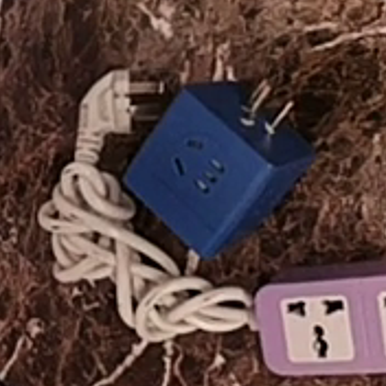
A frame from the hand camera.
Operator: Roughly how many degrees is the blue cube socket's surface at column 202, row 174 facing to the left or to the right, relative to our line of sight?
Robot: to the left by 28°
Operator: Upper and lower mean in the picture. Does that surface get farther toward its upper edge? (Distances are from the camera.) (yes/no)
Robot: no
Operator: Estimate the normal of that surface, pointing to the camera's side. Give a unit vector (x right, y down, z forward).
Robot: (-0.47, 0.18, -0.86)
